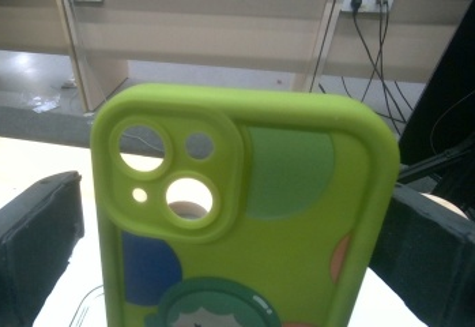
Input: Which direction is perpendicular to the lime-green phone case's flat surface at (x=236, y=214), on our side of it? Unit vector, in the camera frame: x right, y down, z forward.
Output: x=0.00, y=0.36, z=-0.93
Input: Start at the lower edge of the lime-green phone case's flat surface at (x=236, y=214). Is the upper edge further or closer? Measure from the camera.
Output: Closer.
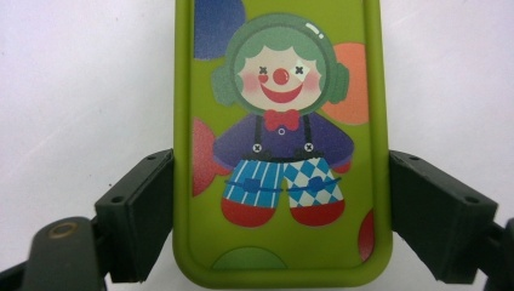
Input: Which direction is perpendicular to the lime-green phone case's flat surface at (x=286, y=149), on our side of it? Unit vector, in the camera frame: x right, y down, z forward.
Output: x=0.01, y=-0.07, z=-1.00
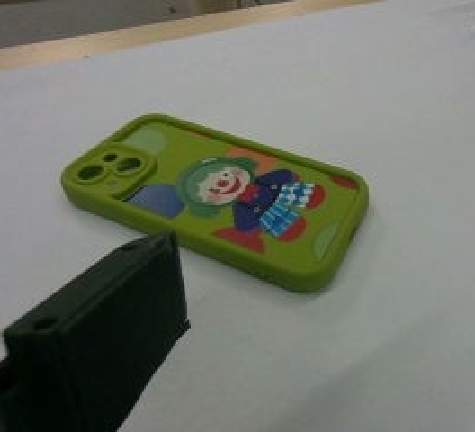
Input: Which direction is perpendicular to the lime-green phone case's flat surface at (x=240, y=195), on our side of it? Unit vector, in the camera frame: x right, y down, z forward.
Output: x=-0.12, y=-0.68, z=-0.73
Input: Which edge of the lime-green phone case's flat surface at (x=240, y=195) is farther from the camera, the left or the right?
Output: The left edge.
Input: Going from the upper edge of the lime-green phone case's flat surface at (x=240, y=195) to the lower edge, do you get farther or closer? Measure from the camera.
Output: Closer.
